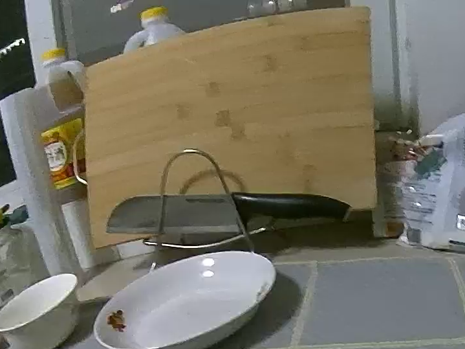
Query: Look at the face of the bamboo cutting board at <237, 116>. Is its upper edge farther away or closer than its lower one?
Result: Farther away
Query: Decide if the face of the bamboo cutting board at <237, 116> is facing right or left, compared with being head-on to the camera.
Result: Left
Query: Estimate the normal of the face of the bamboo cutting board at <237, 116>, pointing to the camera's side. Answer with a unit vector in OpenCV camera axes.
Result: (-0.30, -0.08, -0.95)
